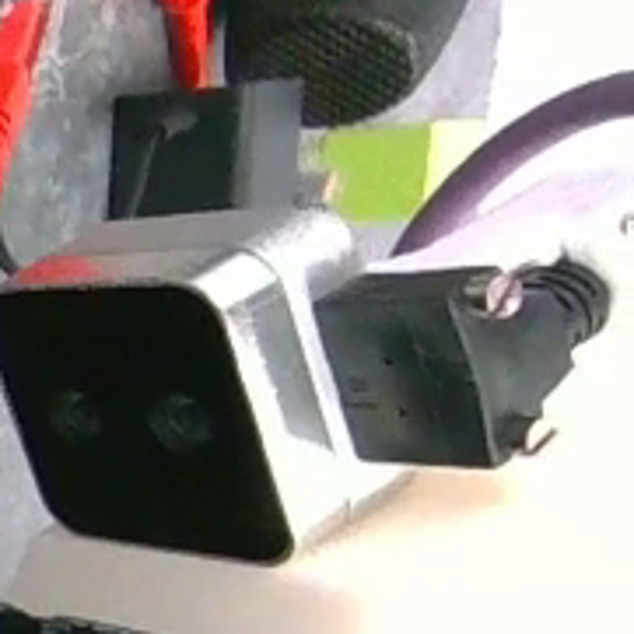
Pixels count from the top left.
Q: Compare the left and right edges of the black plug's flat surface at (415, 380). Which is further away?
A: left
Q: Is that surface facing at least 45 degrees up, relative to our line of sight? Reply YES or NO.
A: NO
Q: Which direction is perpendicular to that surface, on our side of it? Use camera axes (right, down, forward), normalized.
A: [-0.42, 0.36, -0.84]
